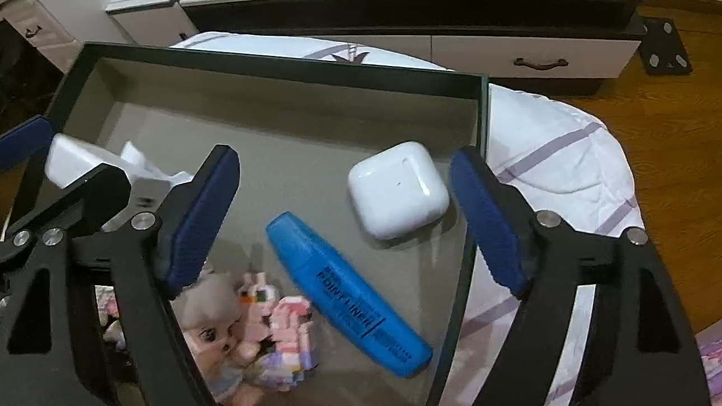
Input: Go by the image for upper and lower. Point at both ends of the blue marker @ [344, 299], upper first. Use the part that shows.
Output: [273, 219] and [423, 370]
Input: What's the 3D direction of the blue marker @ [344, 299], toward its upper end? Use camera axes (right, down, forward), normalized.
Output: (-0.68, -0.71, 0.17)
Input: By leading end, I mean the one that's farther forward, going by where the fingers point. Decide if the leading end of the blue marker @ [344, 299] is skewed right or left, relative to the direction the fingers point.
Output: left
